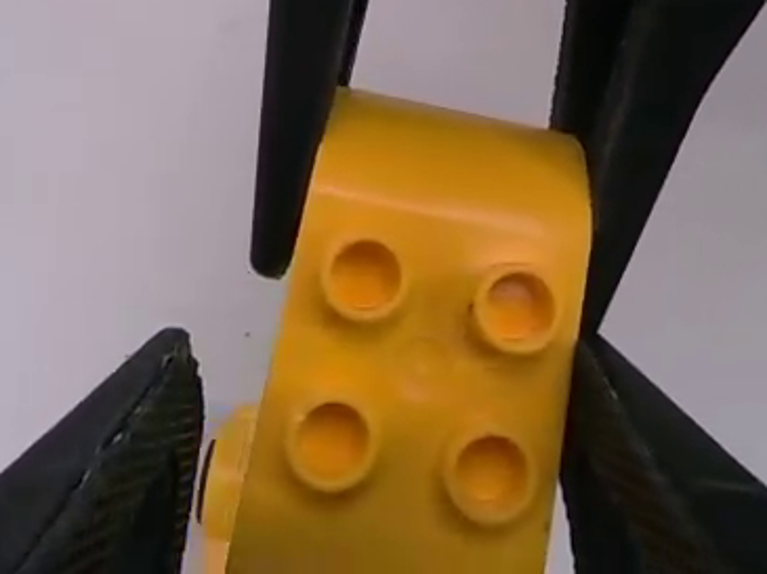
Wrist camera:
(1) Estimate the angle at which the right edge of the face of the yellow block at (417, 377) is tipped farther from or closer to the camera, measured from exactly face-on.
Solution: farther from the camera by 4°
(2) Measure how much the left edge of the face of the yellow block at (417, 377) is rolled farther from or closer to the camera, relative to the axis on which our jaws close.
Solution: closer to the camera by 1°
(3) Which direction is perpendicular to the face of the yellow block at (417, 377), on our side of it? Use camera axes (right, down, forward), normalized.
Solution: [0.03, -0.01, -1.00]
